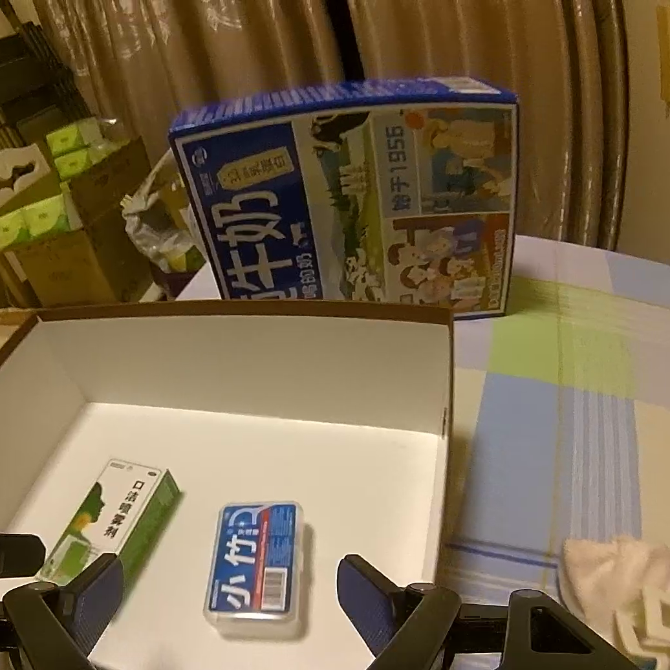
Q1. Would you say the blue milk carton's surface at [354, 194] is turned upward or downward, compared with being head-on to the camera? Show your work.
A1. Normal (right, down, forward): (0.11, 0.61, -0.78)
Result: Down

